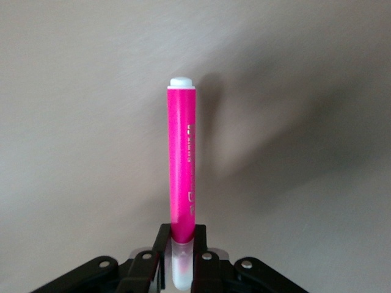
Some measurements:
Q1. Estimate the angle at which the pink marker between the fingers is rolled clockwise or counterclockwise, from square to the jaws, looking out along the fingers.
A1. CW by 2°

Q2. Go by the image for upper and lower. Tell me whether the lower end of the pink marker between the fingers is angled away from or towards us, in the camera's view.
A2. Away

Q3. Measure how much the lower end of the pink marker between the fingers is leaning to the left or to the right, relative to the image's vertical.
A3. 0°

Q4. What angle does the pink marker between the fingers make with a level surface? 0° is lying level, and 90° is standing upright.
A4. 7°

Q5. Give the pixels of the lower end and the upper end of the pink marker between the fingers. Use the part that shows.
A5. (183,289) and (182,77)

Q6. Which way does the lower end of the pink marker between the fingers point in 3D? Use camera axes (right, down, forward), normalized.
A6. (-0.01, 0.98, 0.21)

